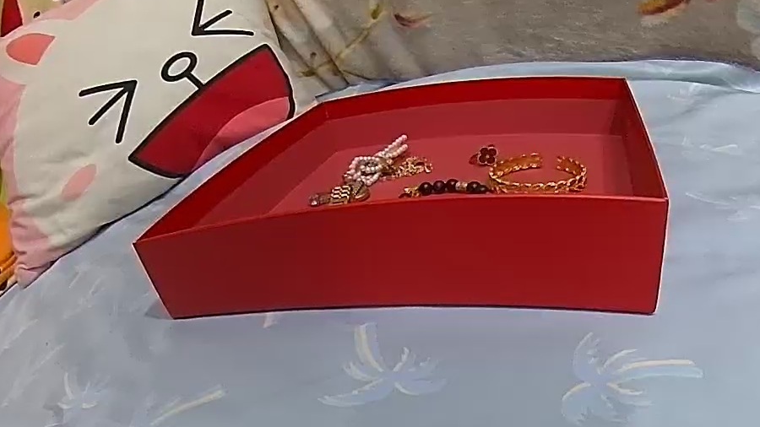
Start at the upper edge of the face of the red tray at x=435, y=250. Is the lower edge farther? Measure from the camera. Yes.
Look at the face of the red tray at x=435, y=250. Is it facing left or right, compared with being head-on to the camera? Left.
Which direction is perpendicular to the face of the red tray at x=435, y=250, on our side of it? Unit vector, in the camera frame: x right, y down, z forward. (-0.31, 0.45, -0.83)
